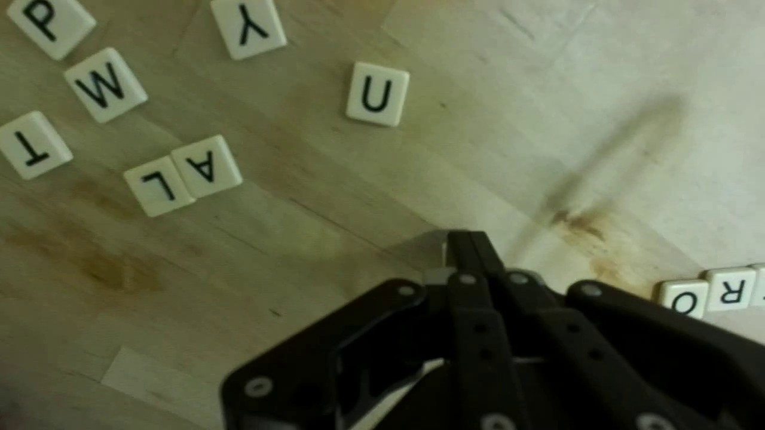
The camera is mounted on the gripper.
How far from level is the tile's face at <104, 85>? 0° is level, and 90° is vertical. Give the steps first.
Normal (right, down, forward): [0.03, 0.34, -0.94]
Up: [0.03, 0.36, -0.93]
Result: 1°
